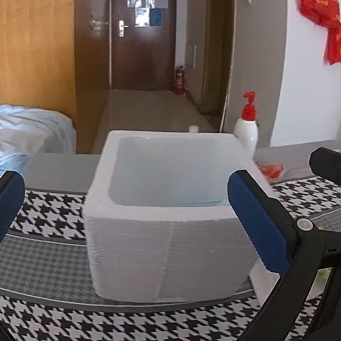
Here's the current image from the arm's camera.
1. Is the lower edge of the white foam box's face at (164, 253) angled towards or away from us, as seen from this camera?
Away from us.
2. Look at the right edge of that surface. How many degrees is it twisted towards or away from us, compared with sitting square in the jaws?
Towards us by 5°.
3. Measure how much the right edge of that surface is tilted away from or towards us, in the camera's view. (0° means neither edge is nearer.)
Away from us by 5°.
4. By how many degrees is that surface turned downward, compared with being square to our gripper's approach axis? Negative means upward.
2
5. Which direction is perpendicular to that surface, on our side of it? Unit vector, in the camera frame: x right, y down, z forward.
[0.09, 0.55, -0.83]
